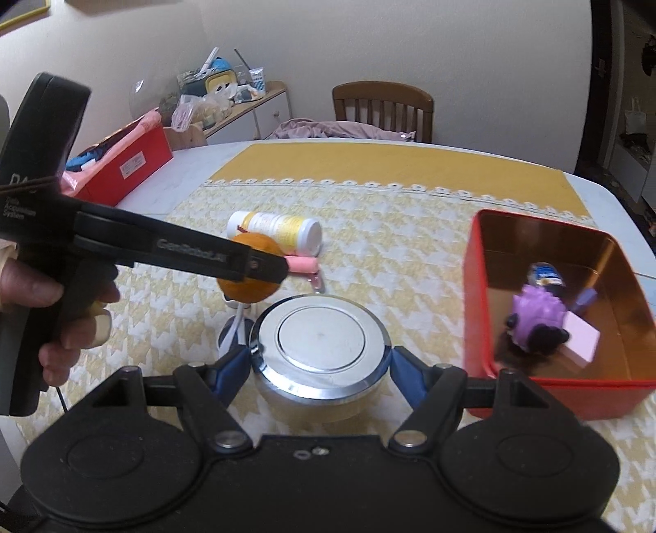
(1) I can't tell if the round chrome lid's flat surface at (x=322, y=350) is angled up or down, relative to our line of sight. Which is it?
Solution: up
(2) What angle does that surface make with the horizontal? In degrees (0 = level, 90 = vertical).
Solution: 13°
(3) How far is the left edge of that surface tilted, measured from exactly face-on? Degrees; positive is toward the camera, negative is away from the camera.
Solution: 5
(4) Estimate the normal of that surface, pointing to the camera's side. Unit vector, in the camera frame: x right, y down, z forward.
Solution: (0.08, -0.79, -0.61)
